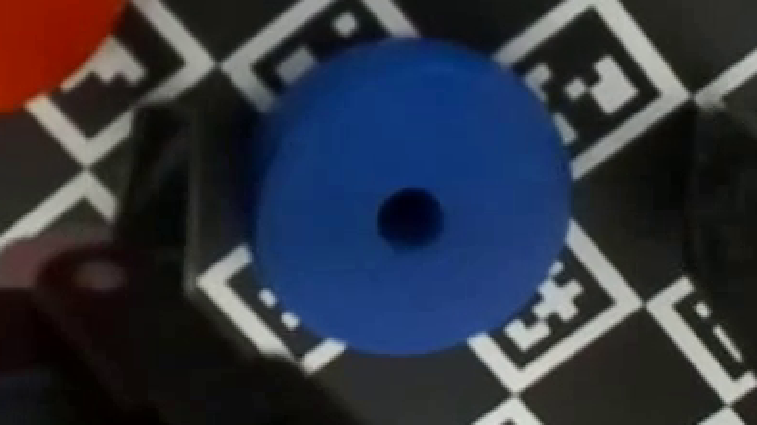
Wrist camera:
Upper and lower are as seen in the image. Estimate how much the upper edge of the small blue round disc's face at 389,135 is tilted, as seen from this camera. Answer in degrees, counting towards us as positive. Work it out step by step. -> Normal (right, down, forward): (0.17, 0.43, -0.89)
Result: 23
